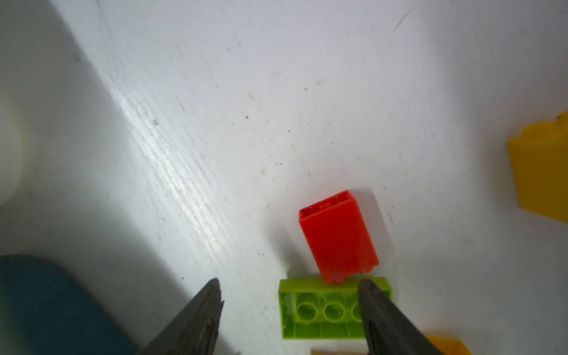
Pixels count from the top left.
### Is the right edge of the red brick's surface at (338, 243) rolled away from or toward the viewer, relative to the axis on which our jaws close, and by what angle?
3° toward the viewer

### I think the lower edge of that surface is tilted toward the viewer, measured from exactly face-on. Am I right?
no

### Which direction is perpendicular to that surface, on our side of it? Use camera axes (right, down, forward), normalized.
(-0.05, 0.23, -0.97)

